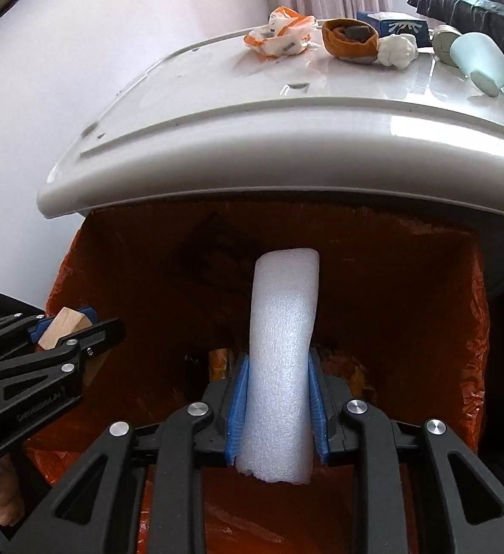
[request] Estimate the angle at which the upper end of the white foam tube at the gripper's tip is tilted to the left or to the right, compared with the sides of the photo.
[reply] 3 degrees to the right
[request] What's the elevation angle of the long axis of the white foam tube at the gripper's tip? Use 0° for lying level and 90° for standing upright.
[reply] 12 degrees
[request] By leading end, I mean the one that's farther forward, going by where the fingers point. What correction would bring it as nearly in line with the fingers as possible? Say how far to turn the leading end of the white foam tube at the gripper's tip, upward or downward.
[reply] turn it 42 degrees downward
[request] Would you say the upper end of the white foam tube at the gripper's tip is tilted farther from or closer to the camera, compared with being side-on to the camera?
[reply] farther from the camera
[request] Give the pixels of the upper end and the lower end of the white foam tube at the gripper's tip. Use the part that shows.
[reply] column 285, row 247 and column 271, row 483
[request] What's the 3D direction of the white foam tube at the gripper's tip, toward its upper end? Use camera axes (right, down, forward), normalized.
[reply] (0.11, -0.79, 0.60)
